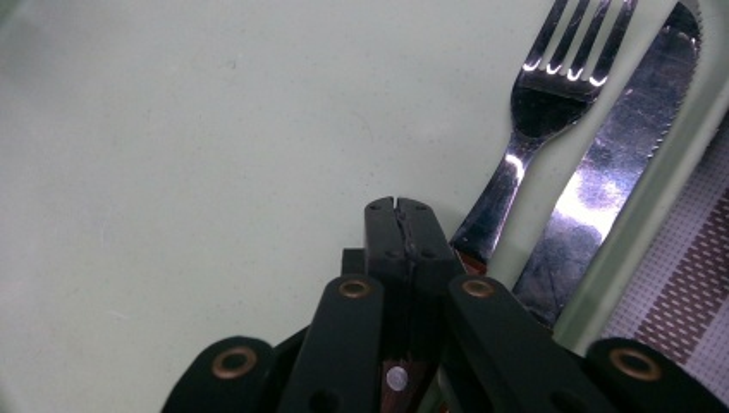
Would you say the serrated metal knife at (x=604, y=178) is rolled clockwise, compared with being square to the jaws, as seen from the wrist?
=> Yes
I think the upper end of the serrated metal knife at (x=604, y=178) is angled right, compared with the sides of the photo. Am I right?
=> Yes
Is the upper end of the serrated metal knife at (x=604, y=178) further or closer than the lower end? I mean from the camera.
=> Further
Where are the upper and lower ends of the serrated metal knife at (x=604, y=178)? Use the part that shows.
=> (x=703, y=1) and (x=529, y=315)
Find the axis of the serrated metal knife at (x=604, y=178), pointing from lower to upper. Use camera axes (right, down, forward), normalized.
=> x=0.52, y=-0.85, z=0.09
